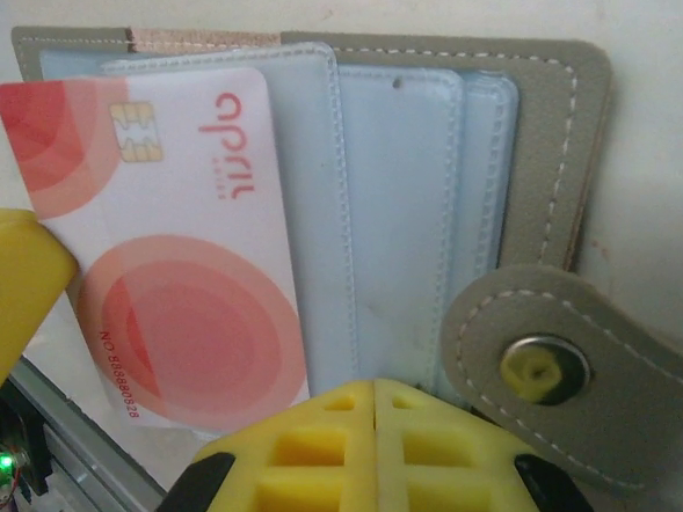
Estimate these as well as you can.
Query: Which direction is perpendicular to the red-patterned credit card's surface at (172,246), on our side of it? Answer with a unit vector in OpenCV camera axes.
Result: (-0.21, 0.44, -0.88)
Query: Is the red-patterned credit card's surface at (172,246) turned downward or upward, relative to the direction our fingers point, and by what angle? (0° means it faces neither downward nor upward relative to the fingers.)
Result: upward by 2 degrees
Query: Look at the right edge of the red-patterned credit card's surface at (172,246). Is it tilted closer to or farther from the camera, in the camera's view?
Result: closer to the camera
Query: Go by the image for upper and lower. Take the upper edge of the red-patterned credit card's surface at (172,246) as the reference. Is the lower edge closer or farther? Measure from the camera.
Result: farther
